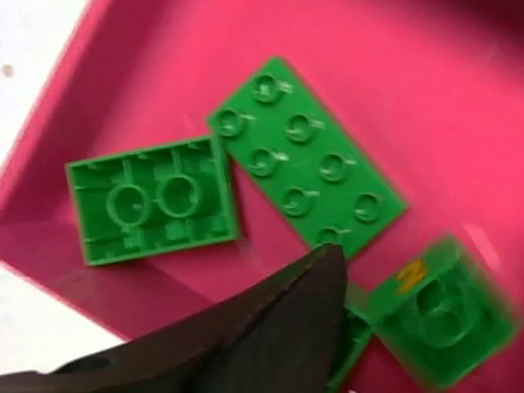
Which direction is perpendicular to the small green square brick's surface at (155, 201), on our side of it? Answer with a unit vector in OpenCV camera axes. [-0.36, -0.06, -0.93]
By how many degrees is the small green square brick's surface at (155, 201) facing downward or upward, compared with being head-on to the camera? up by 3°
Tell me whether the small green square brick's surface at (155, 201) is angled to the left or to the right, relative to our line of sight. left
